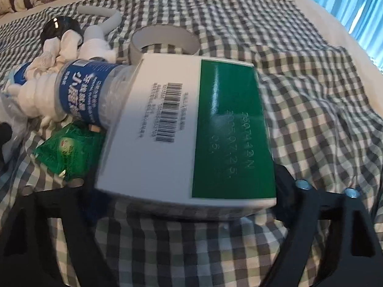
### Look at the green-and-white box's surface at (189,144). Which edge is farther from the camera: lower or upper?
upper

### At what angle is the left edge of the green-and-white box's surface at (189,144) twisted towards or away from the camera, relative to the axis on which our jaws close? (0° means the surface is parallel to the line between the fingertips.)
2° towards

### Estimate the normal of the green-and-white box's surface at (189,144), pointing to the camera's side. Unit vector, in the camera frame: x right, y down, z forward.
[0.04, -0.45, -0.89]

